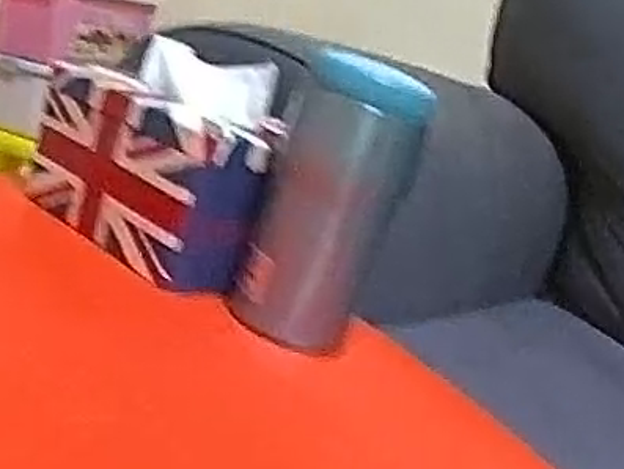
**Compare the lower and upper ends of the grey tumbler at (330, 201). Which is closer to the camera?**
The upper end.

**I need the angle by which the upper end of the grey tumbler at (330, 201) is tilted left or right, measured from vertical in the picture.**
Right by 19°.

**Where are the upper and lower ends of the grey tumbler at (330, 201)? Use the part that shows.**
(379, 59) and (280, 345)

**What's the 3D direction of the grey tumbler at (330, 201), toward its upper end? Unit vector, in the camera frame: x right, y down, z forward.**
x=0.32, y=-0.92, z=-0.23

